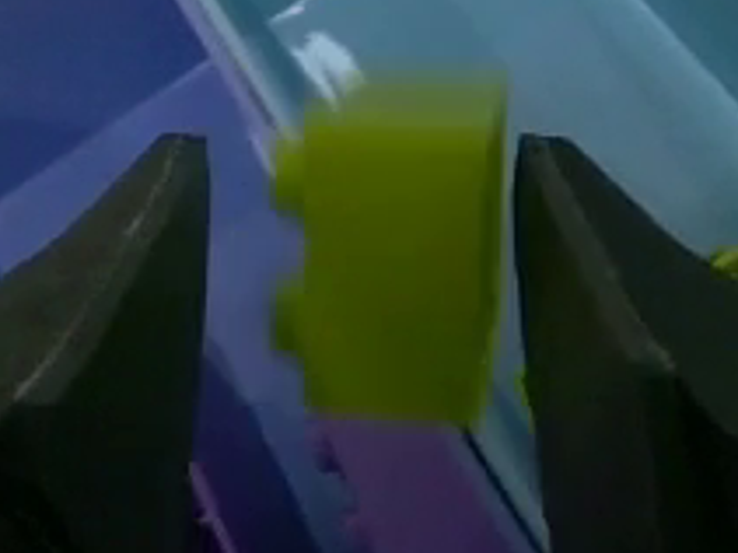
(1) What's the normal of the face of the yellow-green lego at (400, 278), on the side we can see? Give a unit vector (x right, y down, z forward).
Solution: [-0.16, 0.27, -0.95]
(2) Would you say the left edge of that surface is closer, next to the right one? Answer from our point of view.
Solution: no
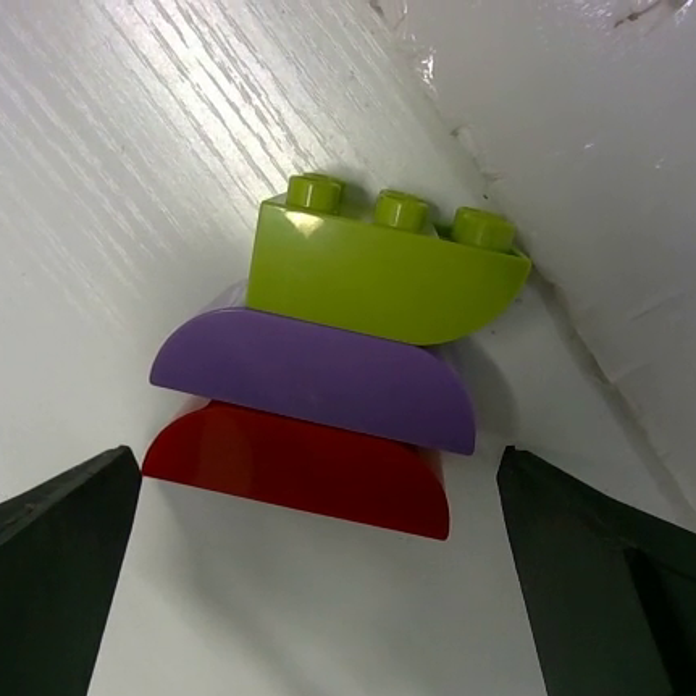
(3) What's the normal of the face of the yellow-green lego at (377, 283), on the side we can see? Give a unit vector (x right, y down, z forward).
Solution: [-0.07, 0.27, -0.96]
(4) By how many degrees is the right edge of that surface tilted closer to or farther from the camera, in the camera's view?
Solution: 1 deg closer to the camera
